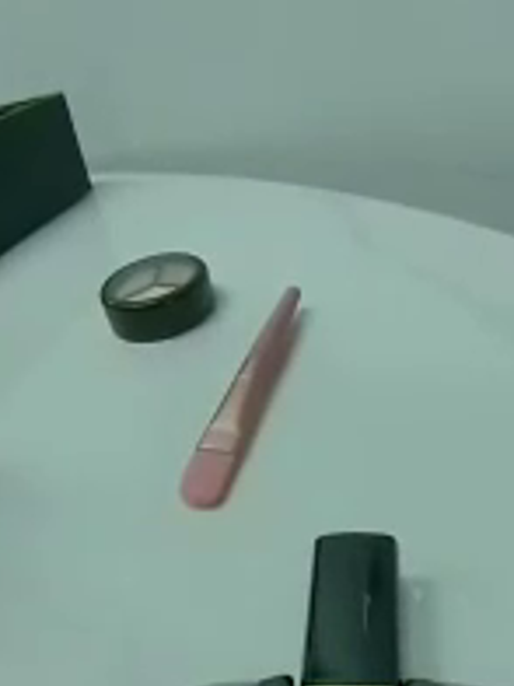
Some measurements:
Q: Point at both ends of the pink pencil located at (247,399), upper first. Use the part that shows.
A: (301,291) and (194,509)
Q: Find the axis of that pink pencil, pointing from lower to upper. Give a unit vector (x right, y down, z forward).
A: (0.33, -0.61, 0.72)
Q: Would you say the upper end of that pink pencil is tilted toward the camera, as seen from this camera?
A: no
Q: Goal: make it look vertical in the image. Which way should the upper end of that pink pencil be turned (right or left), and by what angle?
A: turn it 26° left
